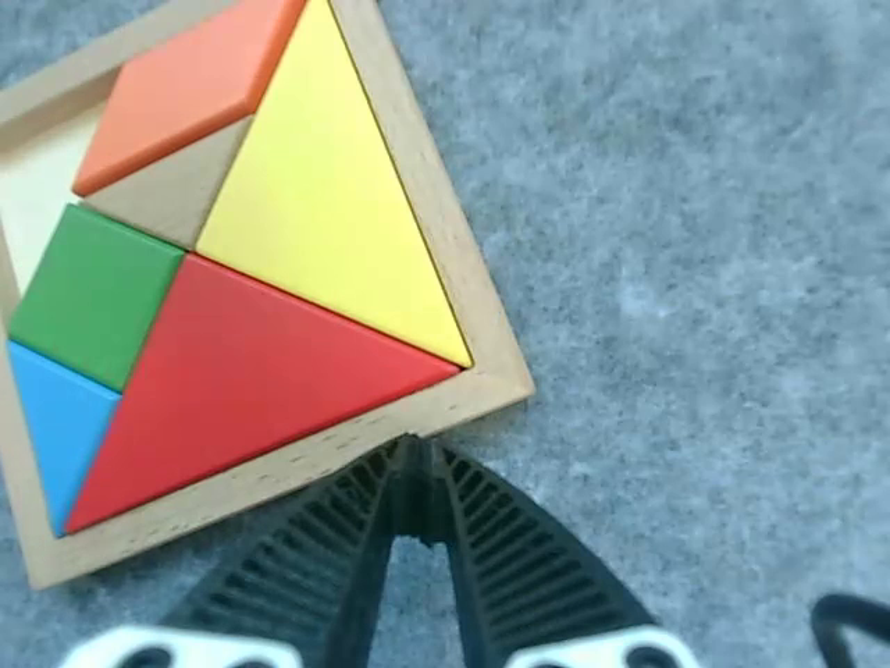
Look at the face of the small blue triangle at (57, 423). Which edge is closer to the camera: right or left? Right
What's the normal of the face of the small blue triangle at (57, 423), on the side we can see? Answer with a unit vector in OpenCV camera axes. (-0.19, -0.10, -0.98)
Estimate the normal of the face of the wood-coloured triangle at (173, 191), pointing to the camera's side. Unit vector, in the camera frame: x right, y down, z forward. (-0.22, -0.14, -0.97)
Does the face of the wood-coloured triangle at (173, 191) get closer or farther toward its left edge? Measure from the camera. Farther
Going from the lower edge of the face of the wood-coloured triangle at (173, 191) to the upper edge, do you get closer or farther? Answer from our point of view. Farther
